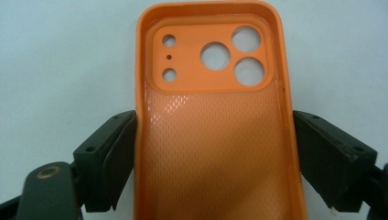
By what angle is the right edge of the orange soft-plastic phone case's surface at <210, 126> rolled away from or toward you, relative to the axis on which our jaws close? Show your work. Normal (right, down, forward): [-0.03, -0.18, -0.98]
Line between the fingertips: [1.00, 0.00, 0.00]
Result: toward me by 2 degrees
